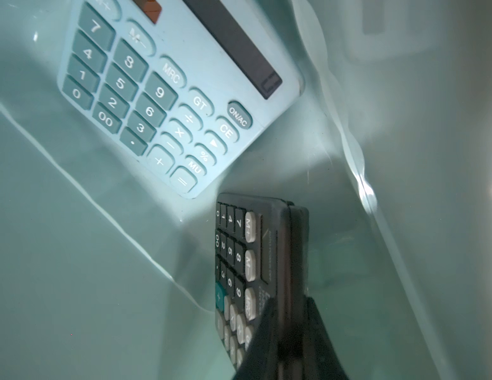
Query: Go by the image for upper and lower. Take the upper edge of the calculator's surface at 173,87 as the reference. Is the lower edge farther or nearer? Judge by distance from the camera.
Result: farther
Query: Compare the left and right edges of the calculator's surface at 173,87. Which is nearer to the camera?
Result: right
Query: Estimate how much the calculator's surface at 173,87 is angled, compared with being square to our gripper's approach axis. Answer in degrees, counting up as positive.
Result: -9
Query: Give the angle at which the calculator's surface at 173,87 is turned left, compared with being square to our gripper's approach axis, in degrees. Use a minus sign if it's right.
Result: 11
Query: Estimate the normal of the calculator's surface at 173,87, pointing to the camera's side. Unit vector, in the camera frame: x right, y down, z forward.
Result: x=-0.37, y=0.57, z=-0.73
